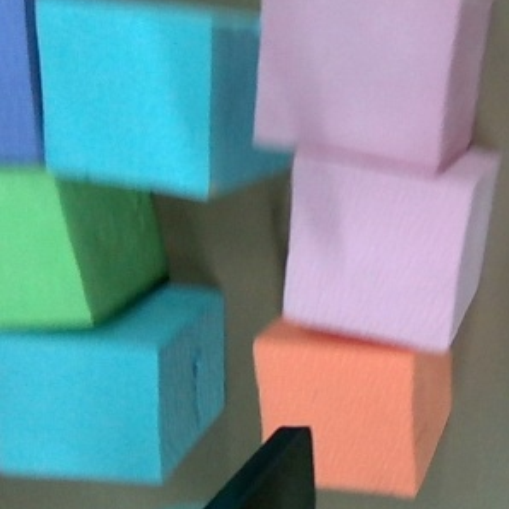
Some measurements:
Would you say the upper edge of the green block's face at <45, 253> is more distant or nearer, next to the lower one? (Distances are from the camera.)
Nearer
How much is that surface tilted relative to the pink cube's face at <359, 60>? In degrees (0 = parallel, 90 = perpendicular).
4°
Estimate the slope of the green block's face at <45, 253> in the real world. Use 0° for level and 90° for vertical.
4°
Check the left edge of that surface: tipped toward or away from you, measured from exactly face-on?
Away
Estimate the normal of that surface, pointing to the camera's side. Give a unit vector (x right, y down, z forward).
[-0.40, 0.33, -0.86]
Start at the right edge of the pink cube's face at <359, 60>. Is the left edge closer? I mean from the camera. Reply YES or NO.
NO
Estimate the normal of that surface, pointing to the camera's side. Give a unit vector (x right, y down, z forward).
[-0.46, 0.30, -0.84]
